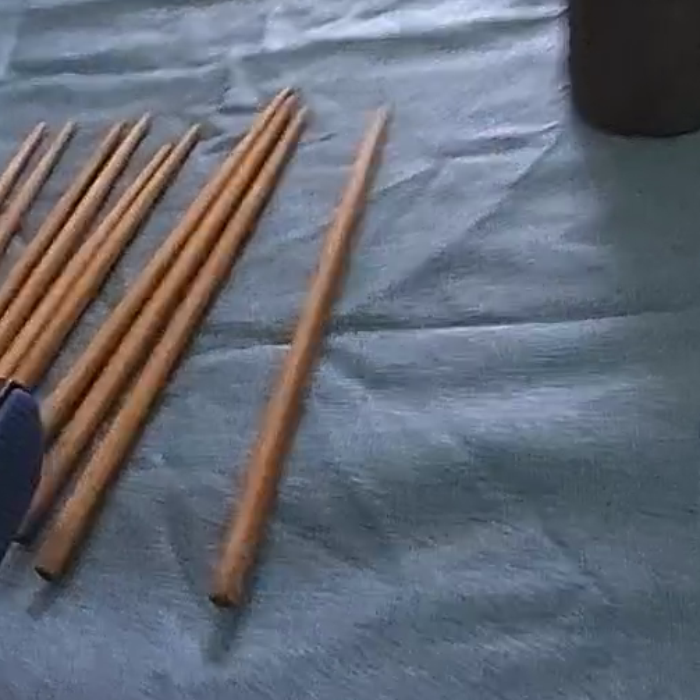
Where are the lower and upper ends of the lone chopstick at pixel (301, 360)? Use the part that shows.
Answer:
(220, 608) and (382, 110)
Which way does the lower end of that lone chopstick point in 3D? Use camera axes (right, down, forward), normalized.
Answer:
[-0.20, 0.74, -0.65]
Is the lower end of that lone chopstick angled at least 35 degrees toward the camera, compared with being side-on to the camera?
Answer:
yes
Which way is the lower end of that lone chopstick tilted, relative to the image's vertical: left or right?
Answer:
left
